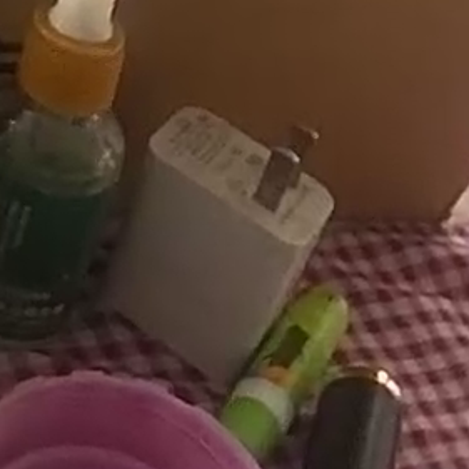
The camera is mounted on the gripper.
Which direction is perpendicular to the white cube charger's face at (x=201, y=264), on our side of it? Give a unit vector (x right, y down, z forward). x=-0.37, y=0.46, z=-0.81
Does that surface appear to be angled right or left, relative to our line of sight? left
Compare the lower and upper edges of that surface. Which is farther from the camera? the lower edge
